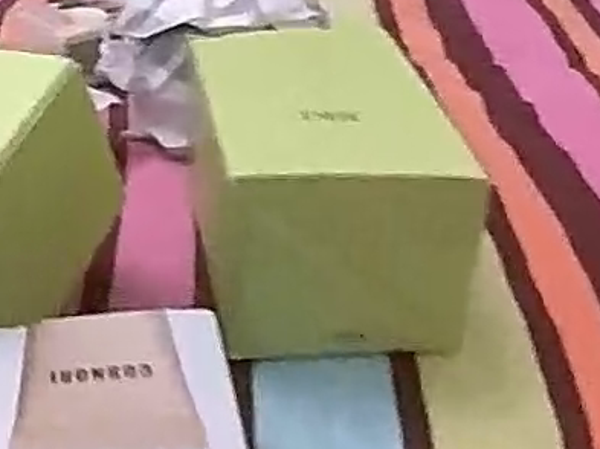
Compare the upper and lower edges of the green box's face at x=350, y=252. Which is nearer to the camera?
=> Upper.
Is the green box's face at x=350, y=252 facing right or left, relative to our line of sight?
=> Right.
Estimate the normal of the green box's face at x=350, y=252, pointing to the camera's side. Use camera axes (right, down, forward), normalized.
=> (0.16, 0.47, -0.87)
